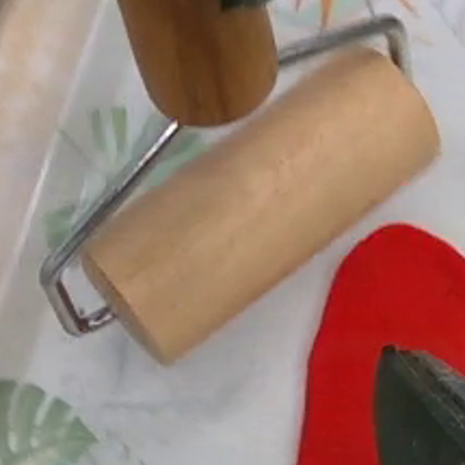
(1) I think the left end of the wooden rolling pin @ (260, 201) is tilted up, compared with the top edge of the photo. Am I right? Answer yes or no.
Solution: No.
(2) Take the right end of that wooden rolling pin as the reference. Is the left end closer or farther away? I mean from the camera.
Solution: Closer.
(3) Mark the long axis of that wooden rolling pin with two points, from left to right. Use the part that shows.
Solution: (113, 313) and (412, 83)
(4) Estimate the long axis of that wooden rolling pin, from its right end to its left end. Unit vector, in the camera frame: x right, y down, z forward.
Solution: (-0.78, 0.60, -0.16)
